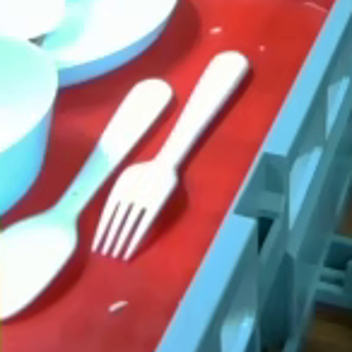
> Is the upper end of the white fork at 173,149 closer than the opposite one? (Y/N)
N
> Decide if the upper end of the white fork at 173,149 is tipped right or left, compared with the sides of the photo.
Right
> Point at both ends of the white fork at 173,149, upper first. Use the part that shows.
239,53 and 102,254
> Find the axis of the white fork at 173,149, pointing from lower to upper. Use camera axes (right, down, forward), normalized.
x=0.38, y=-0.60, z=0.70
